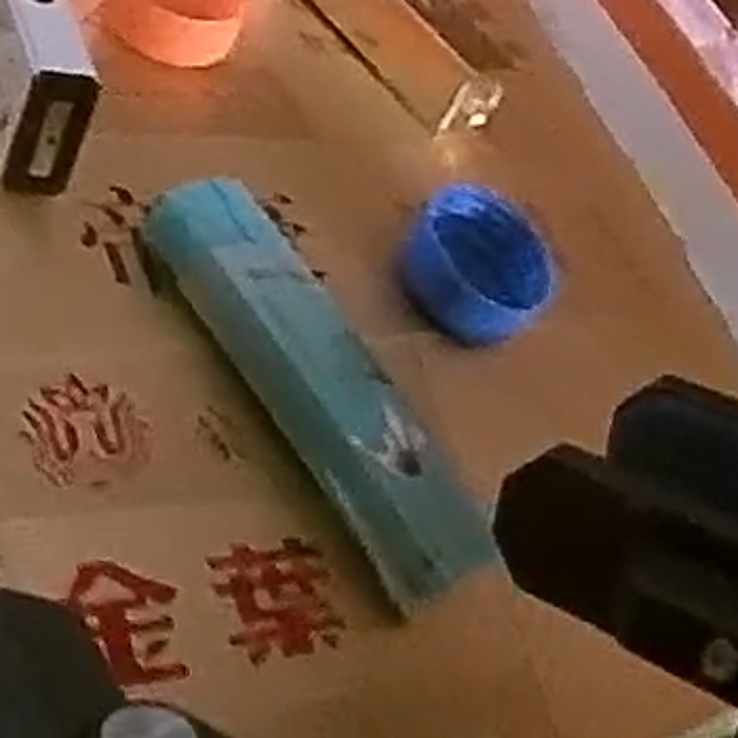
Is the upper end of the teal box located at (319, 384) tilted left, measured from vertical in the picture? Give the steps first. Ends: upper (173, 183); lower (456, 589)
Result: yep
